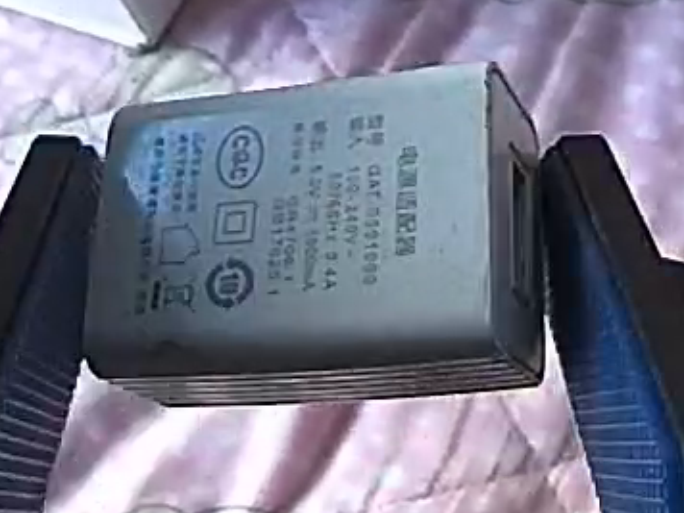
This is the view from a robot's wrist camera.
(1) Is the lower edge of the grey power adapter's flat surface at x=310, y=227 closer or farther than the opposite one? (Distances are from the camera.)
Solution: Closer.
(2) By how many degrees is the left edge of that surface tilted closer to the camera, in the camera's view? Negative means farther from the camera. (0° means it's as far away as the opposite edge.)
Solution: -18
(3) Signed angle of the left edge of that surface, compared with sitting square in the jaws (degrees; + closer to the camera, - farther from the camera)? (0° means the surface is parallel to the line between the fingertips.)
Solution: -17
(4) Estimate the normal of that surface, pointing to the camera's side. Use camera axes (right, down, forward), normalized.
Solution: x=-0.27, y=-0.29, z=-0.92
